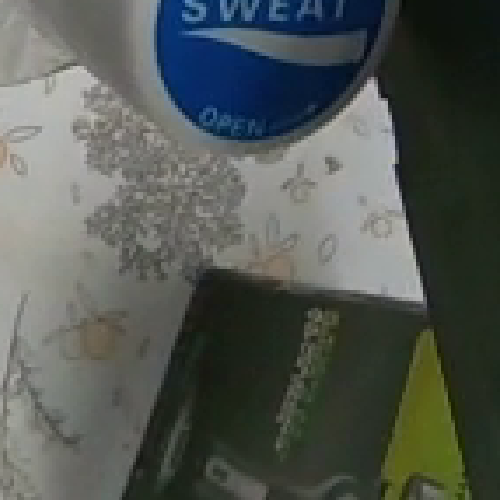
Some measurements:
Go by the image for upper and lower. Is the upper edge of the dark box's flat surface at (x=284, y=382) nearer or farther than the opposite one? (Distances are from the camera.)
Farther

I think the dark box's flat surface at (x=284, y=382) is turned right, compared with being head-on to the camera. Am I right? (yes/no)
No

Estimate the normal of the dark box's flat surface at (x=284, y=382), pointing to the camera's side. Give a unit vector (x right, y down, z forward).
(-0.86, -0.37, -0.36)

